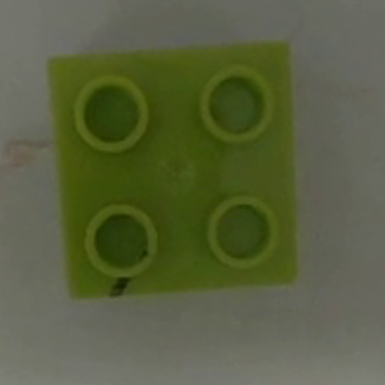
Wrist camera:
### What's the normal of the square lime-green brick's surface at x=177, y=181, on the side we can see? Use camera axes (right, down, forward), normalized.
x=0.09, y=0.00, z=-1.00

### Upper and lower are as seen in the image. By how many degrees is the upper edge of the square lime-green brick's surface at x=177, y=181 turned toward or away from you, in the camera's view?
0°

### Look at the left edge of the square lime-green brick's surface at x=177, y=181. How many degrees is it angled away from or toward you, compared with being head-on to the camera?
toward me by 4°

